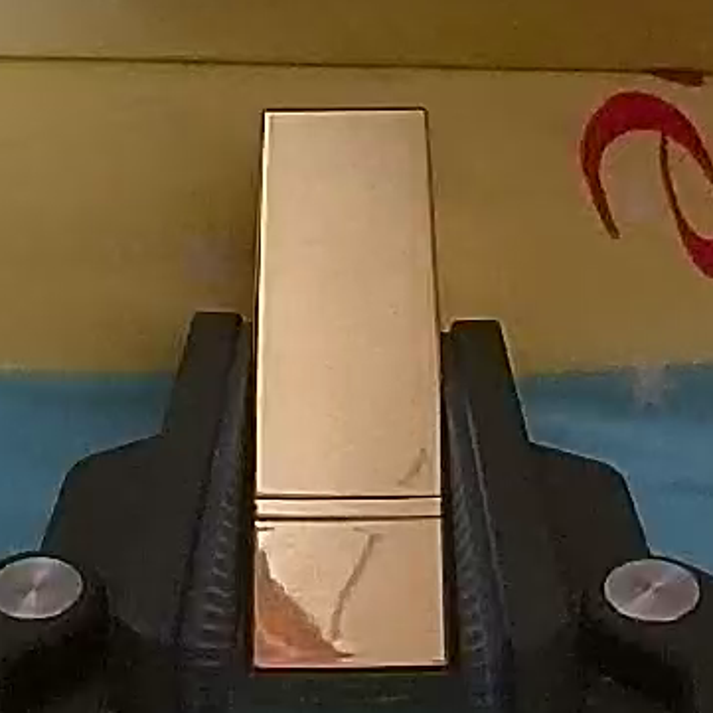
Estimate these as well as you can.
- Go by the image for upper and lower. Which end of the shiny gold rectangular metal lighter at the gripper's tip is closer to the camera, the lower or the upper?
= lower
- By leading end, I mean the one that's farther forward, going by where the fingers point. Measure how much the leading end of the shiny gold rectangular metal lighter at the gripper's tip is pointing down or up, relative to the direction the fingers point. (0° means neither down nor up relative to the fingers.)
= 37 degrees up
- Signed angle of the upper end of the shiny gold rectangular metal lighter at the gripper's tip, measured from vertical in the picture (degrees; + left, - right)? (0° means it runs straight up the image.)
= 2
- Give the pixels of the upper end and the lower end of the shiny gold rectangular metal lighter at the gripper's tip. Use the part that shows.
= (341, 110) and (359, 672)
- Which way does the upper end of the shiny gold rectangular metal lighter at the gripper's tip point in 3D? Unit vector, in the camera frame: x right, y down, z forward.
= (-0.03, -0.92, 0.38)
